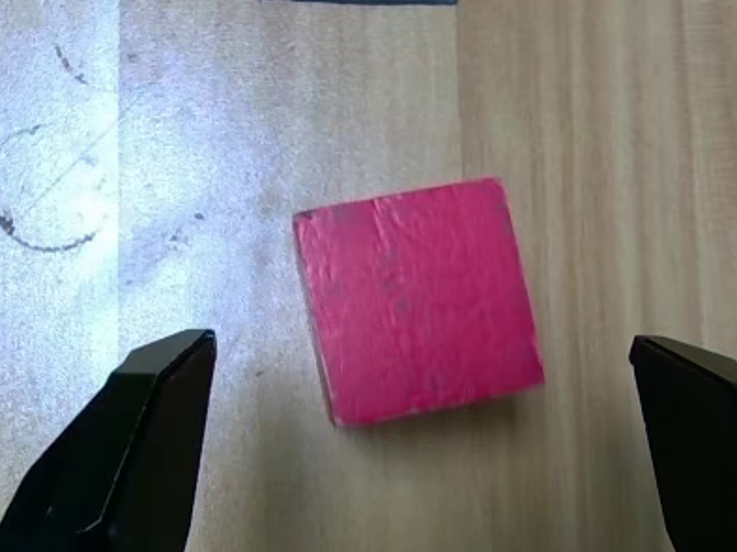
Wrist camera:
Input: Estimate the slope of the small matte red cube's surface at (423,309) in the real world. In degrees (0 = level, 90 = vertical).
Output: 1°.
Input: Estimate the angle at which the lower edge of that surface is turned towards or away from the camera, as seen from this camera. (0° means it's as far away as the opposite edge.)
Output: 7° towards.
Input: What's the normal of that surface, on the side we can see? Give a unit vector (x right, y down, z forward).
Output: (0.07, -0.16, -0.98)
